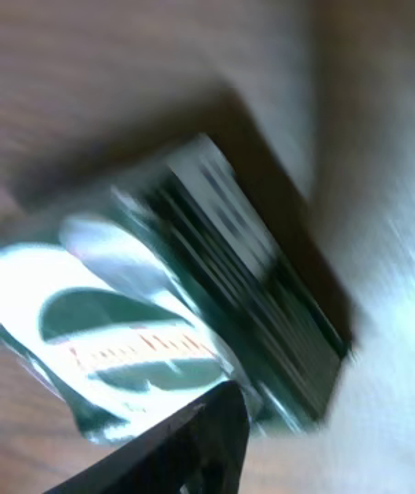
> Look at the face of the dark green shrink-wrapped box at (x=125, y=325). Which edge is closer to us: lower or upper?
upper
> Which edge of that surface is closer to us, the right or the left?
right
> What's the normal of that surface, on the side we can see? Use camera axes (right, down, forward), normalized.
x=-0.52, y=0.54, z=-0.67
